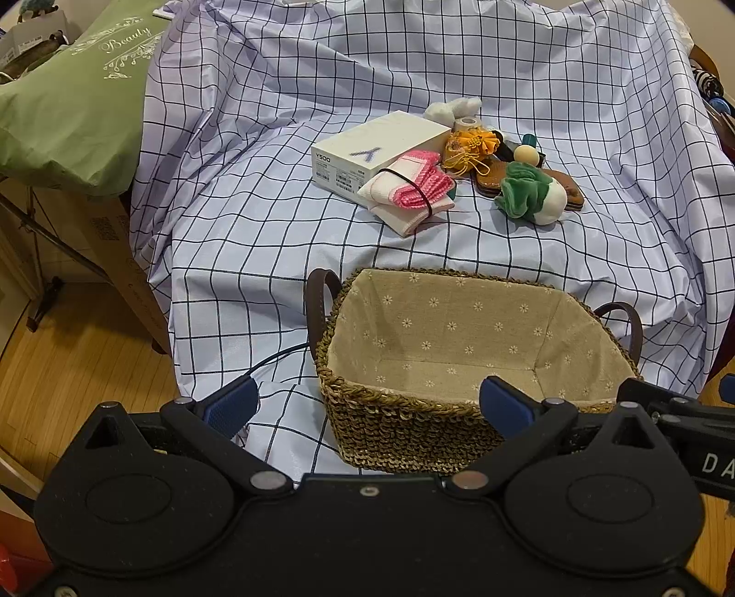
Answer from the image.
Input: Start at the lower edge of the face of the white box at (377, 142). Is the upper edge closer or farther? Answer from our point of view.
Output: farther
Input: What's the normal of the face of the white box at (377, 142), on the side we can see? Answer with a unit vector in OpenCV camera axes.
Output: x=0.04, y=-0.62, z=-0.78
